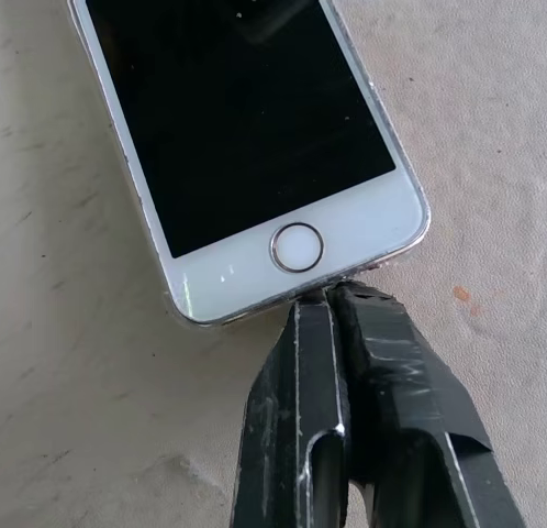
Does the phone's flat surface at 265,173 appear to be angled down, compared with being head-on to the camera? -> Nope.
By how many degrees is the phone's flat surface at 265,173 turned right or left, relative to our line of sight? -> 4° left.
